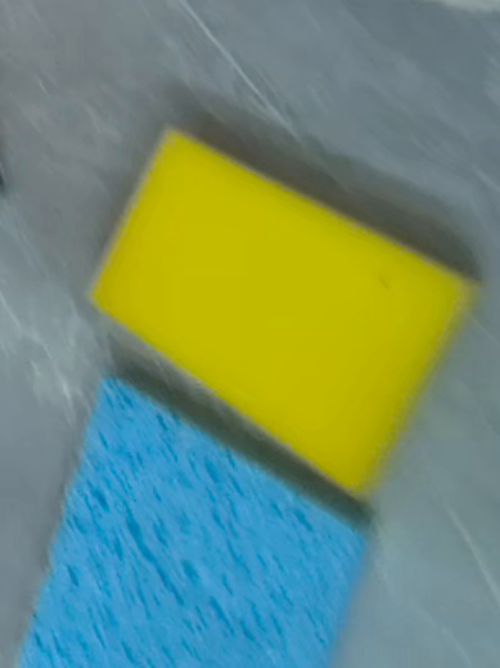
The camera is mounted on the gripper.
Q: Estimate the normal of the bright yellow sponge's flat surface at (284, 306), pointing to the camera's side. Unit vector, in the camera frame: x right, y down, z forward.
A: [-0.26, 0.10, -0.96]
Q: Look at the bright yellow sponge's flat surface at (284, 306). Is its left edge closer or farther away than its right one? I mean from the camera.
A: Farther away
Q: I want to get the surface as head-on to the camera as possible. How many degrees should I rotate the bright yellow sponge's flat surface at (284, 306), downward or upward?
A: Turn it 5 degrees up
